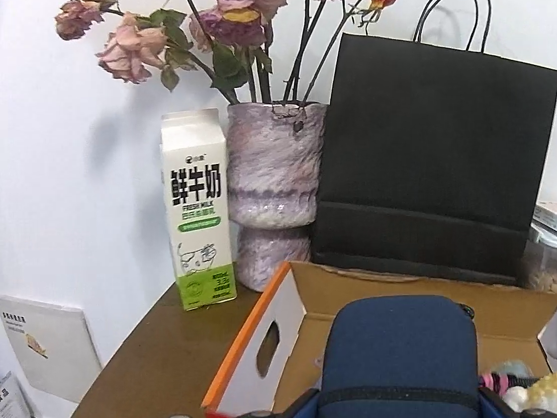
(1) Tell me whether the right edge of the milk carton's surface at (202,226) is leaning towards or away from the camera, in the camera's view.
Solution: Away.
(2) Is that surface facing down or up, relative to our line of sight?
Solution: Down.
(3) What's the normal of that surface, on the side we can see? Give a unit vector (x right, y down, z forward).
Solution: (0.35, 0.26, -0.90)
